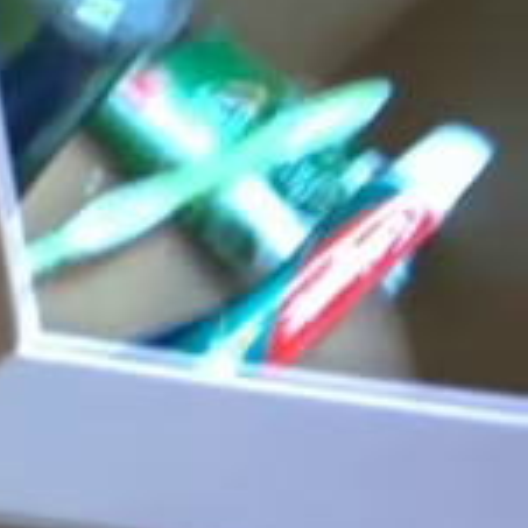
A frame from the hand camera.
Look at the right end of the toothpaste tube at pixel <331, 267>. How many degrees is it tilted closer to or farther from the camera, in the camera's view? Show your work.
Ends: right <483, 137>; left <199, 382>
Axis, left to right (right, down, forward): x=0.61, y=-0.66, z=0.43
Result: 27 degrees farther

